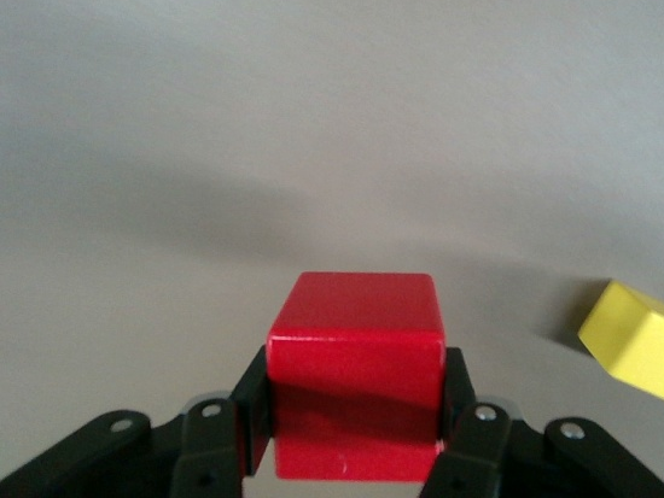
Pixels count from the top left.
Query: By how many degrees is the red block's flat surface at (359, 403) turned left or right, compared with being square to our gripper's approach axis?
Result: left by 1 degree
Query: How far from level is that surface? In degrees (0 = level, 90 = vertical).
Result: 5 degrees
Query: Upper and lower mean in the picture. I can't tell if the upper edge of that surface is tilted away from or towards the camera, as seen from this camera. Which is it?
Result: towards
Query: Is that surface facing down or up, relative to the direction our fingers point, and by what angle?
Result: down by 6 degrees
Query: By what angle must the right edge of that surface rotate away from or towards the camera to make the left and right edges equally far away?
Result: turn it away from the camera by 5 degrees
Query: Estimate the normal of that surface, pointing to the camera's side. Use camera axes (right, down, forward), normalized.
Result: (-0.14, 0.26, -0.96)
